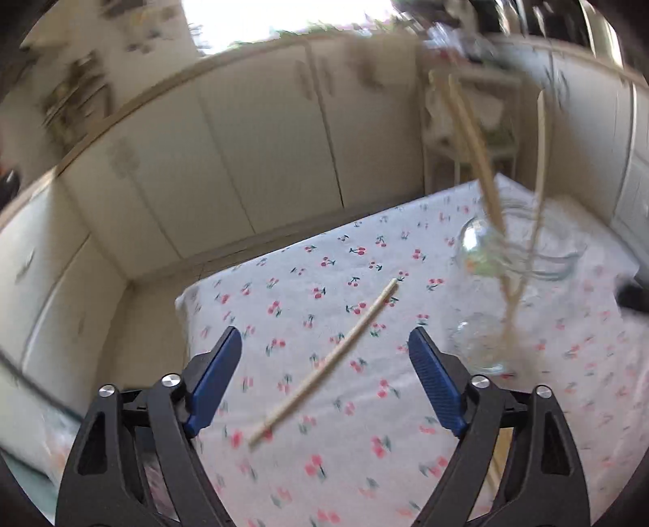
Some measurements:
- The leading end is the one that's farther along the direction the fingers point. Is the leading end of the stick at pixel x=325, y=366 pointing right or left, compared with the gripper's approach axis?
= right
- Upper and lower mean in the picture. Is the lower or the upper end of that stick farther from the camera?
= the upper end
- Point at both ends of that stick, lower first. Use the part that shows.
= x=247, y=444 and x=397, y=279
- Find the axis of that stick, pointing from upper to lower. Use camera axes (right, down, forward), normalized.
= x=-0.65, y=0.60, z=-0.47
